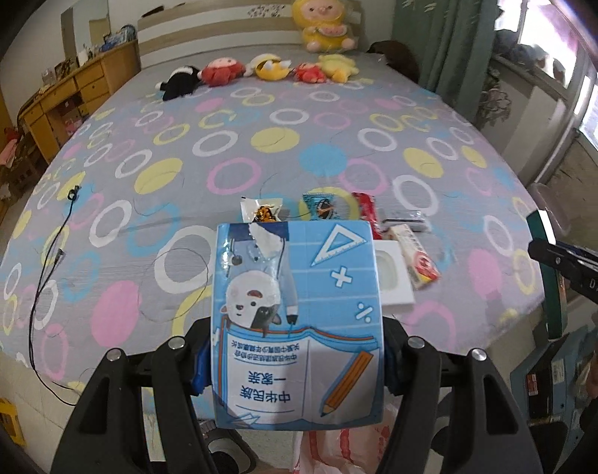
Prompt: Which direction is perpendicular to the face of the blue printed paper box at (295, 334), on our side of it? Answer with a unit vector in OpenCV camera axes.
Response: [0.03, -0.36, -0.93]

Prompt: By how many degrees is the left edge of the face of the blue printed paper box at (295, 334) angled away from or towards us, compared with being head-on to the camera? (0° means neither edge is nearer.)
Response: 1° towards us

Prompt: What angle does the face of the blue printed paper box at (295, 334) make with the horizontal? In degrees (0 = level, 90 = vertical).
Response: 13°

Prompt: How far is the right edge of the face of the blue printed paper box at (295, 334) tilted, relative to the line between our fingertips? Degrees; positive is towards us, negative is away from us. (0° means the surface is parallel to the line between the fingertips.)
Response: 0

